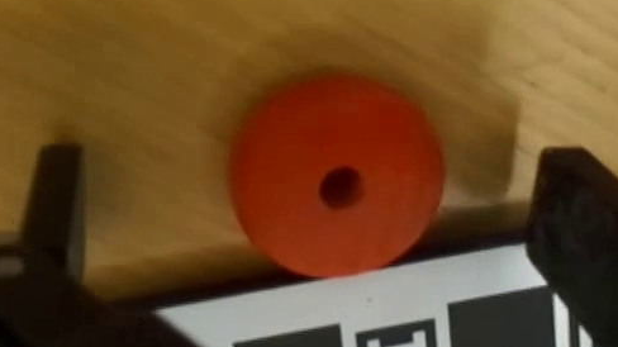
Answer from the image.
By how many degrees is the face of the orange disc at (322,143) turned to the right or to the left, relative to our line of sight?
right by 17 deg
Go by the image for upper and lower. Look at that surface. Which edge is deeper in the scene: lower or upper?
lower
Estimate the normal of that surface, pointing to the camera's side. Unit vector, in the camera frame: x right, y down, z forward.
(0.25, 0.40, -0.88)
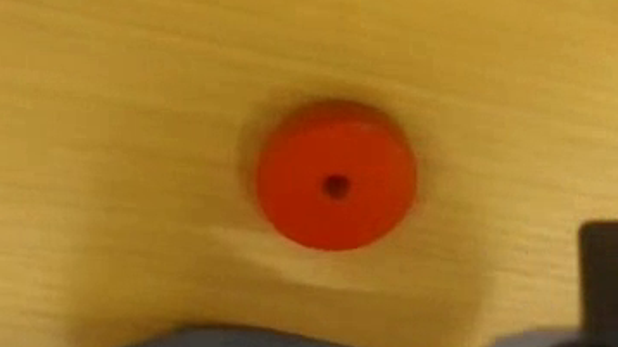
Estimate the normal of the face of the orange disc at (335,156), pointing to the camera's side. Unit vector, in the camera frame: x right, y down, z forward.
(0.00, 0.44, -0.90)
